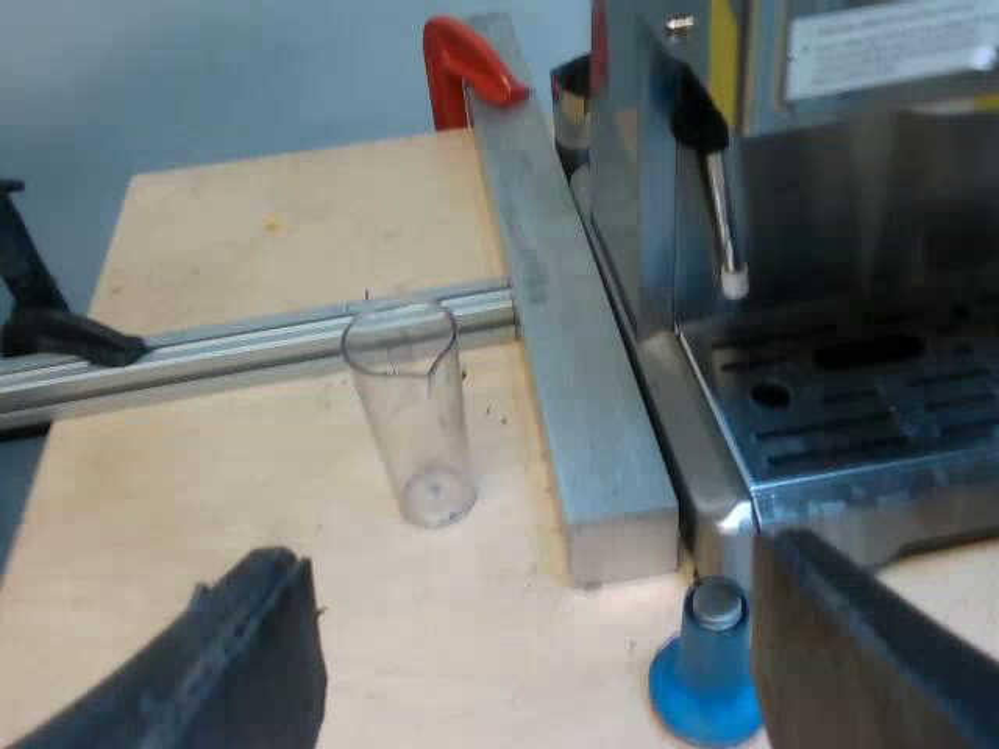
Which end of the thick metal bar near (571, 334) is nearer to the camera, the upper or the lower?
the lower end
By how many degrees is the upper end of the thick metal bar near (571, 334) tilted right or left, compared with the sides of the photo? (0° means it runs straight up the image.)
16 deg left
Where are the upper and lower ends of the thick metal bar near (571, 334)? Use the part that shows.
(498, 83) and (641, 577)
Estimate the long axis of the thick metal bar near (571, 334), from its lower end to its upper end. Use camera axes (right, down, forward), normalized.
[-0.13, -0.66, 0.74]
